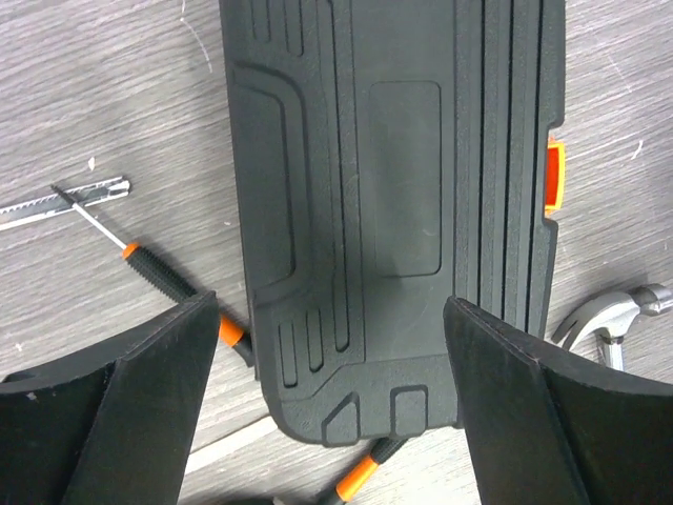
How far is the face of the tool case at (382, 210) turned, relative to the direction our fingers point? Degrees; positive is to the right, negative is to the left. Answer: 9
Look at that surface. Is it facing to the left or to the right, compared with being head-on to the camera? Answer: Right
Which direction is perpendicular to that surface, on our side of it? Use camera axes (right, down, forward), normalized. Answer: x=0.12, y=0.20, z=-0.97
